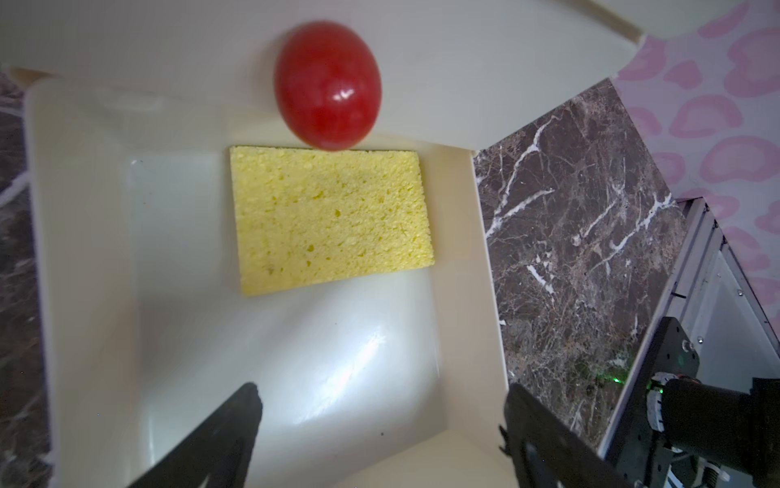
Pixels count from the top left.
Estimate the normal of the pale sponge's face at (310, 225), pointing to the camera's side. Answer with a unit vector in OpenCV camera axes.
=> (0.41, -0.11, -0.90)
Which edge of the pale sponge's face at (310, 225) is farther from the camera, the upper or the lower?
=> upper
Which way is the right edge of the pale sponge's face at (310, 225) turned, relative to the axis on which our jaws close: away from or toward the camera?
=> away
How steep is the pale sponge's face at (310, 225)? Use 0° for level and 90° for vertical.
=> 3 deg
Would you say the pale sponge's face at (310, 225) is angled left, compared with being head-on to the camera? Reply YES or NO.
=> NO
